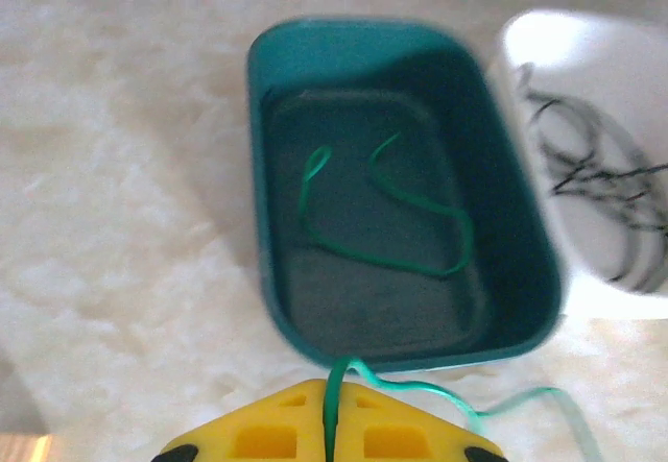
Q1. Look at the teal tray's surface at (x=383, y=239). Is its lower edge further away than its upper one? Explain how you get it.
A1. Normal (right, down, forward): x=0.13, y=-0.45, z=-0.88
Result: No

